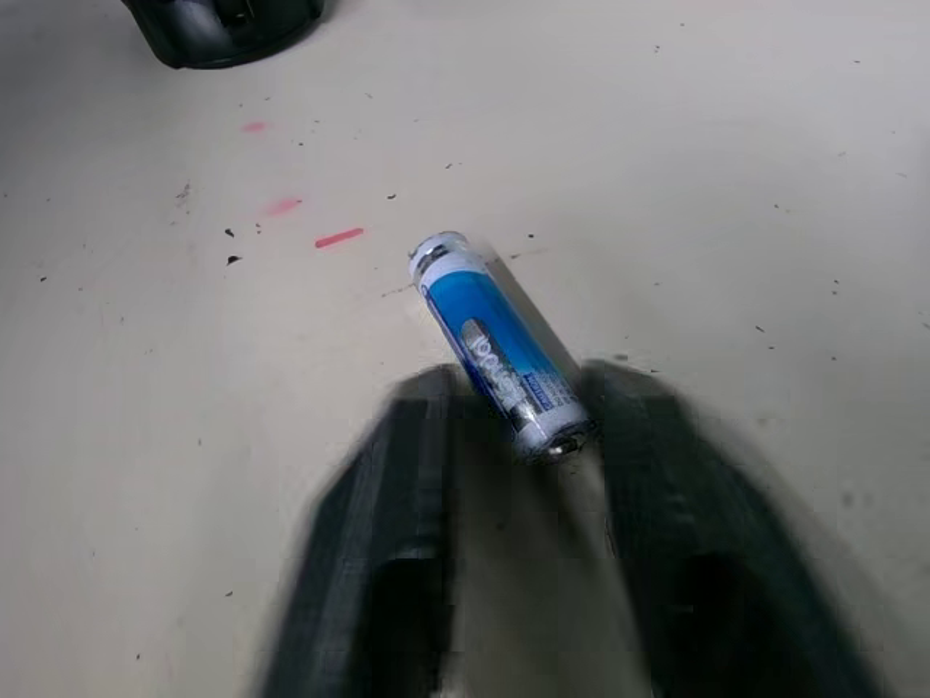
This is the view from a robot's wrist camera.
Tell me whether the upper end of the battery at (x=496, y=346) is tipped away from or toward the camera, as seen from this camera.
Away.
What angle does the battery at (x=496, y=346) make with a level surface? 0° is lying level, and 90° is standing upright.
1 degree.
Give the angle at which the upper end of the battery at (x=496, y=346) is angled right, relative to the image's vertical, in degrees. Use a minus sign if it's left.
-34
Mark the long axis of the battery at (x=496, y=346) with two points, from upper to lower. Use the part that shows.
(x=426, y=239) and (x=568, y=454)
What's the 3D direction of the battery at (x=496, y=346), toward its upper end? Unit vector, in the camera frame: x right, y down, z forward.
[-0.45, -0.72, 0.53]
